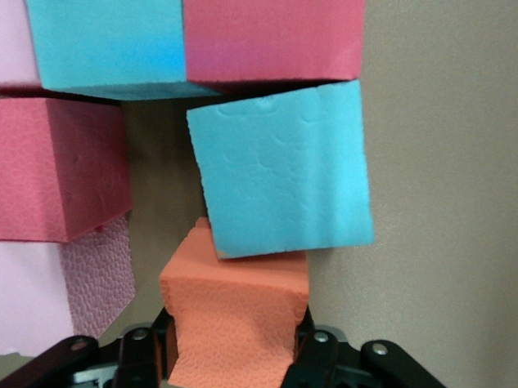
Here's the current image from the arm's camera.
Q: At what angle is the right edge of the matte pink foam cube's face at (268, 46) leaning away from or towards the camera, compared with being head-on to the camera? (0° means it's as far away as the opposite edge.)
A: Towards the camera by 6 degrees.
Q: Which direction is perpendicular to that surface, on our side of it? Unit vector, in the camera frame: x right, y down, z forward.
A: x=-0.14, y=0.22, z=-0.96
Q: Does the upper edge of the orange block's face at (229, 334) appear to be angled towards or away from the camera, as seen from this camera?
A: Towards the camera.
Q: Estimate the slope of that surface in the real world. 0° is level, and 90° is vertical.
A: 4 degrees.
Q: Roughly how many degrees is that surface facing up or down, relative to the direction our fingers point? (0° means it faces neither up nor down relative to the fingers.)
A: Down by 12 degrees.
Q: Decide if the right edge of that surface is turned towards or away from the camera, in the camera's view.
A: Towards the camera.
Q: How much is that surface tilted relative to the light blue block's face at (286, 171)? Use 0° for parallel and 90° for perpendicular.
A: 4 degrees.
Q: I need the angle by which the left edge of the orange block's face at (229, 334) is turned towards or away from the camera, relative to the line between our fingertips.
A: Away from the camera by 7 degrees.
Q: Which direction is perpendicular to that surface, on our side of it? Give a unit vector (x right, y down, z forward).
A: x=-0.12, y=0.28, z=-0.95
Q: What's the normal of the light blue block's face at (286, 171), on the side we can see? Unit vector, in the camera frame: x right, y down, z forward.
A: x=-0.14, y=0.22, z=-0.96
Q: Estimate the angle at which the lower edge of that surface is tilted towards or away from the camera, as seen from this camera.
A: Away from the camera by 9 degrees.
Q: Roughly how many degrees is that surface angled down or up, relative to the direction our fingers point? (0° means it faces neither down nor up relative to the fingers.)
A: Down by 9 degrees.
